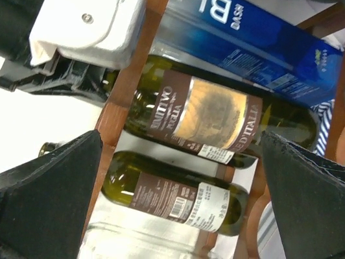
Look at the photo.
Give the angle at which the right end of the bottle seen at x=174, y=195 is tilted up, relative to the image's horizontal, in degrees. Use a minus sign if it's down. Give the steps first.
Ends: right x=243, y=218; left x=106, y=172
Result: -19

